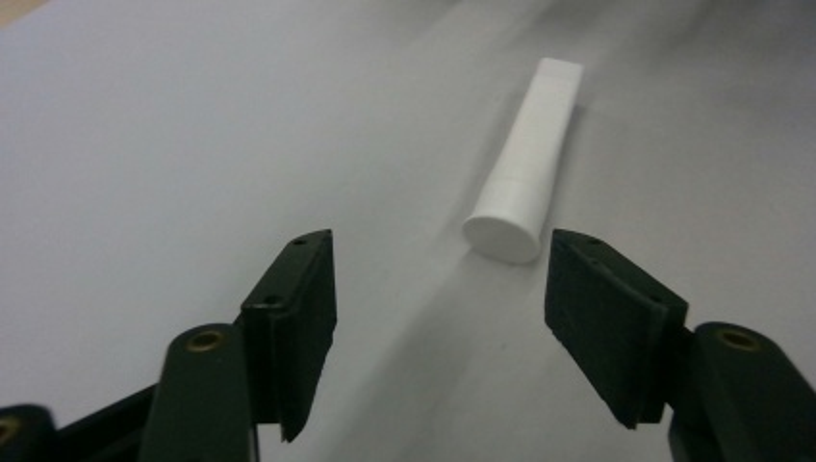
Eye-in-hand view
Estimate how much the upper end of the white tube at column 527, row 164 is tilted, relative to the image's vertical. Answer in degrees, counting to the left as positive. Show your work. Ends: upper column 562, row 61; lower column 494, row 257
Result: -19
